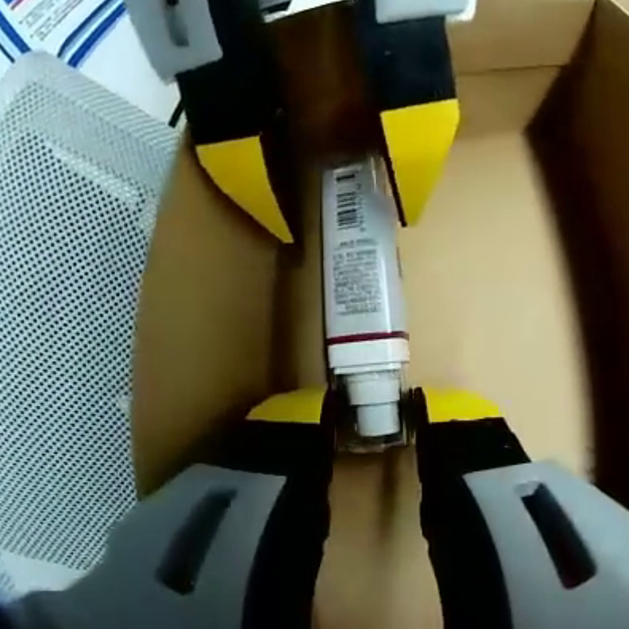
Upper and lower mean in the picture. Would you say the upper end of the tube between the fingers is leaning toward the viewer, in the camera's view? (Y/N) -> N
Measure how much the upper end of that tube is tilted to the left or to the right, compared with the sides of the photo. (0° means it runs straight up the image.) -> 5° to the left
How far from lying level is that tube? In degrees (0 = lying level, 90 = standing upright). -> 3°
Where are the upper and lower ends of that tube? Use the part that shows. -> (x=351, y=160) and (x=376, y=438)
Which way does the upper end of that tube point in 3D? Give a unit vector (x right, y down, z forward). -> (-0.04, -0.98, 0.19)
